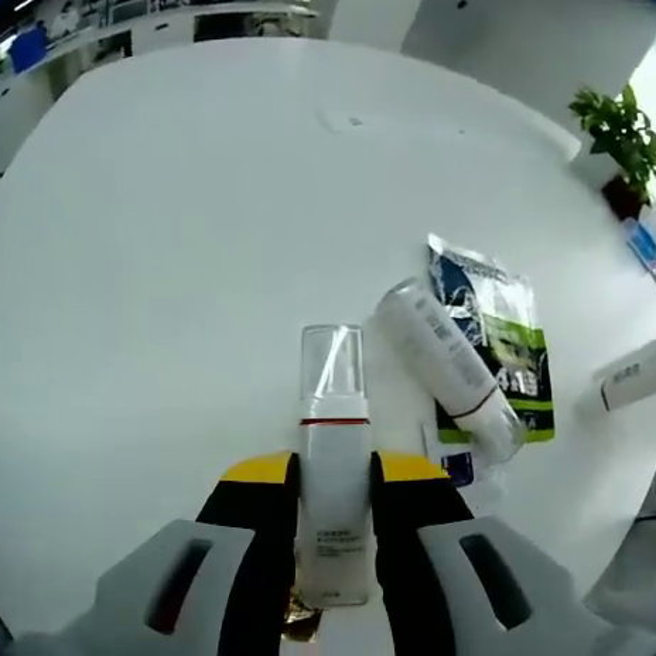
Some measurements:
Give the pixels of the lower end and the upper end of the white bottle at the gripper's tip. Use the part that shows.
(333, 607) and (332, 325)
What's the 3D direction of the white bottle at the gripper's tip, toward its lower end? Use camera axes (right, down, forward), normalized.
x=0.00, y=0.91, z=-0.42
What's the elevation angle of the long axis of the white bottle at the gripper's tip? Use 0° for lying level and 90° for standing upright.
0 degrees
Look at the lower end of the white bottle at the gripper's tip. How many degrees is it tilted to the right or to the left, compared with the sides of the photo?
0 degrees
